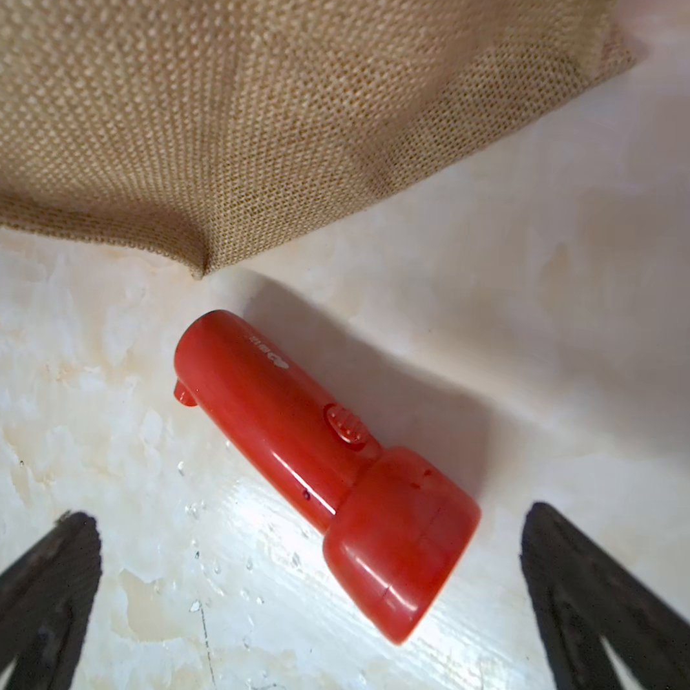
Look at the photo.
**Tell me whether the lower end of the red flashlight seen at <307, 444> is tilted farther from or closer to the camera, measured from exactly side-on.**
closer

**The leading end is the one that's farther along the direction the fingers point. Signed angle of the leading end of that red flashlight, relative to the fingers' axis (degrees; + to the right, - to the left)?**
-46

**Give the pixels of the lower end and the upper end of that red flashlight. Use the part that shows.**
<444, 584> and <191, 324>

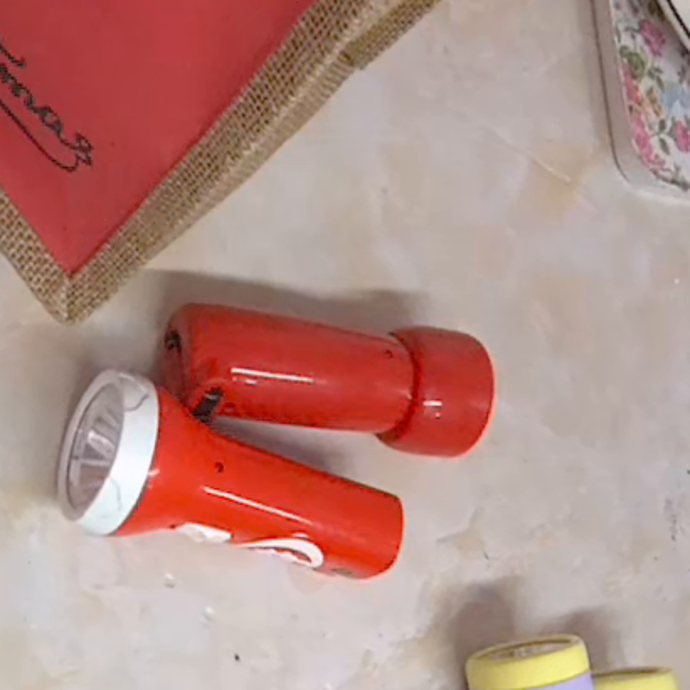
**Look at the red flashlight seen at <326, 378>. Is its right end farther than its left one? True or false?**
true

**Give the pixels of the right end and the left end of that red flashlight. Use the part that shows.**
<492, 406> and <162, 350>

